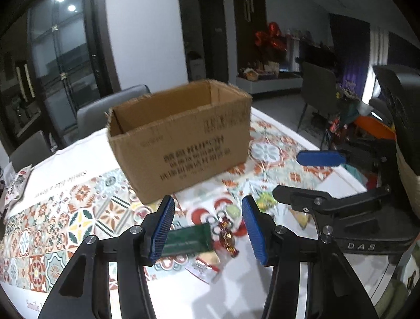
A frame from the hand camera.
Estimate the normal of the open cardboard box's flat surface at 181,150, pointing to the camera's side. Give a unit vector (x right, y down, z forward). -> (0.46, 0.59, -0.66)
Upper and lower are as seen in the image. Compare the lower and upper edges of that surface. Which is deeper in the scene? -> The lower edge.
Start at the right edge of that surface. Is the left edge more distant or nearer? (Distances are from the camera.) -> Nearer.
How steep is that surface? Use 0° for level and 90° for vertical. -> 88°.
